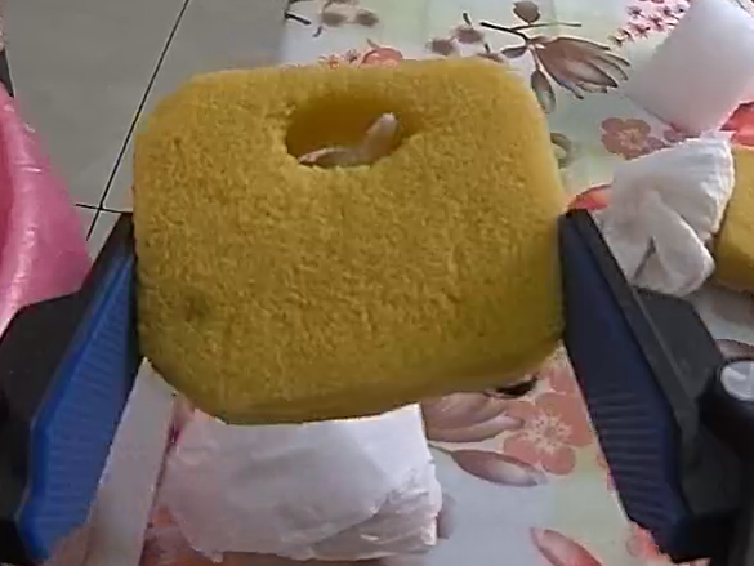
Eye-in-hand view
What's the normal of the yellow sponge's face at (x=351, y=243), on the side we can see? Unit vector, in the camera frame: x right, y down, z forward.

x=0.05, y=-0.28, z=-0.96

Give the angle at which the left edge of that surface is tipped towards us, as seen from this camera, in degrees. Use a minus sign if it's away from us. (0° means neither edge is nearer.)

1

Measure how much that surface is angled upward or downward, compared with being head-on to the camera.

19° up

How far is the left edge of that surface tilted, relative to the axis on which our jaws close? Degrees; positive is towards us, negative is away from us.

0

